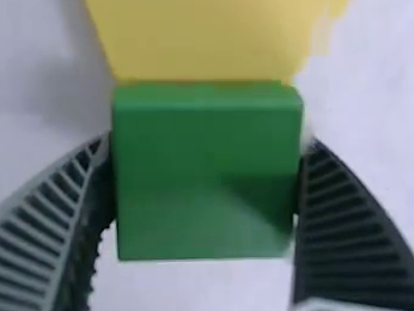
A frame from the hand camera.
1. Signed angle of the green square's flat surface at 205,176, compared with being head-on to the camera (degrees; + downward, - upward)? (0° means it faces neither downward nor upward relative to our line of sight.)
35
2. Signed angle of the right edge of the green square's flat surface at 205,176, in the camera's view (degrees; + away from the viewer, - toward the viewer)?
6
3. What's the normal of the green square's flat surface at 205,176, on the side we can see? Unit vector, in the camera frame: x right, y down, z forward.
[0.09, 0.53, -0.84]
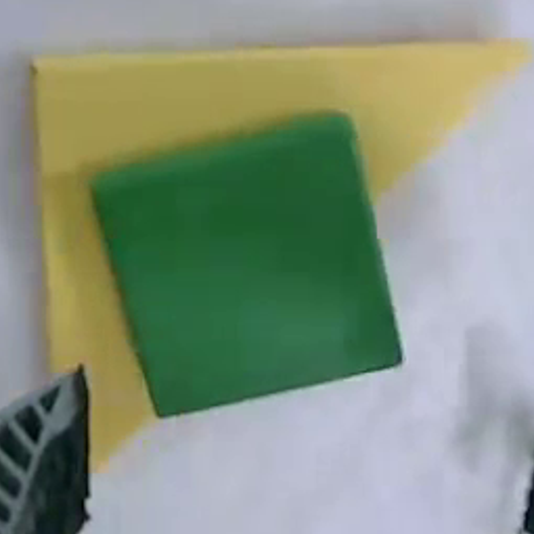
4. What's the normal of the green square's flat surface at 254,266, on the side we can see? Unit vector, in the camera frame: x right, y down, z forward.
[0.04, 0.31, -0.95]
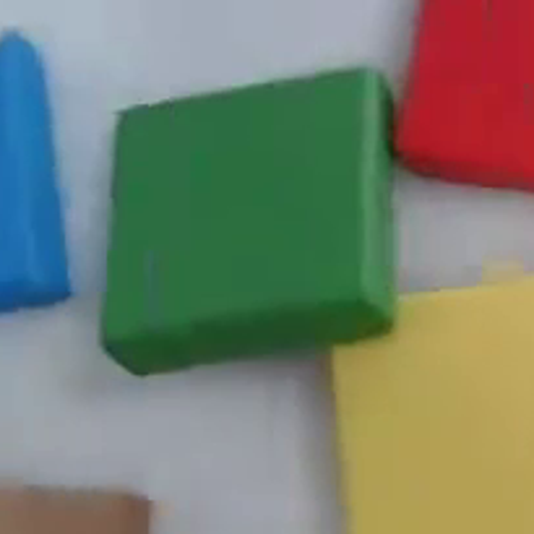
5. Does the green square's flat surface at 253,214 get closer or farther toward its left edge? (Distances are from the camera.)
Farther
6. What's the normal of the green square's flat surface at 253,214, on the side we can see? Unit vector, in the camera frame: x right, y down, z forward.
[-0.48, -0.40, -0.78]
